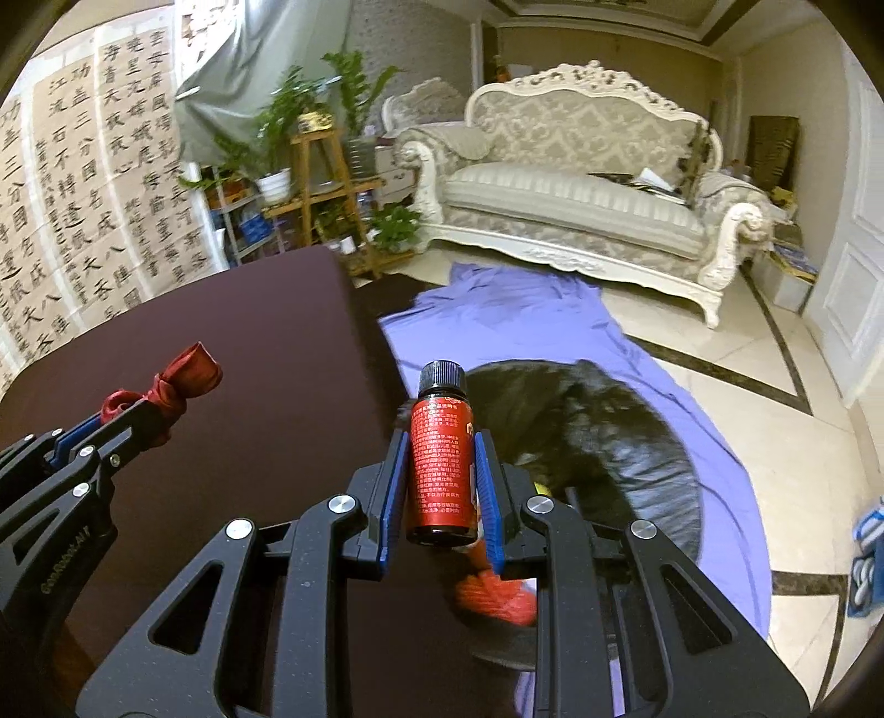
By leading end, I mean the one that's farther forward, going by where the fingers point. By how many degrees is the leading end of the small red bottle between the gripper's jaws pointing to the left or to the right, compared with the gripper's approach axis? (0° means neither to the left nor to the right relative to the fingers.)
0°
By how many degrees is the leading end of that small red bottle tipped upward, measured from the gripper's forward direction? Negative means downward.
31
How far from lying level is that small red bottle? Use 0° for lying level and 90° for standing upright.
5°
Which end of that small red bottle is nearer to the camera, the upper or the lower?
lower
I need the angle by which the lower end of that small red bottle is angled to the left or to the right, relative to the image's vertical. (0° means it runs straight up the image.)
0°
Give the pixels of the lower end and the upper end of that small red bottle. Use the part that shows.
(443, 547) and (443, 360)
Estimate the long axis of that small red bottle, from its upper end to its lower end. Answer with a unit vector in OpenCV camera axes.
(0.00, 0.73, -0.69)
